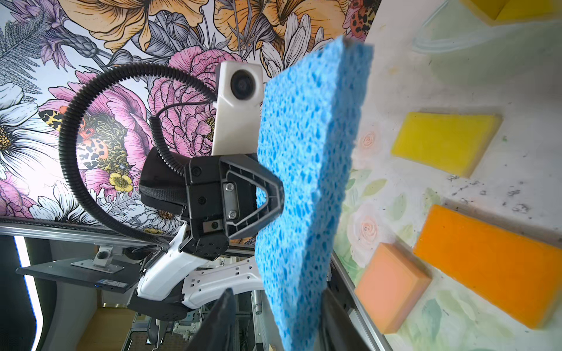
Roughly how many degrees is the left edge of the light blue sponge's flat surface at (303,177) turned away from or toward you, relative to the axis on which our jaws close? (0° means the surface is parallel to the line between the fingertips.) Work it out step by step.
Normal (right, down, forward): (-0.91, -0.05, -0.41)
Line between the fingertips: (1.00, 0.00, 0.04)
Result: 68° away

